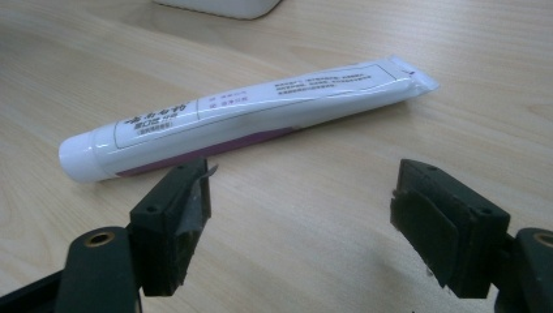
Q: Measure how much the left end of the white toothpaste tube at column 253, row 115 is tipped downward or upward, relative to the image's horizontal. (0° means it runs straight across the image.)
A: 15 deg downward.
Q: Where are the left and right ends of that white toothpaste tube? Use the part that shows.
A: column 63, row 166 and column 434, row 67
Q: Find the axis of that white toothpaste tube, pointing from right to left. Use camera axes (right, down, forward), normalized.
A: x=-0.96, y=0.26, z=-0.03
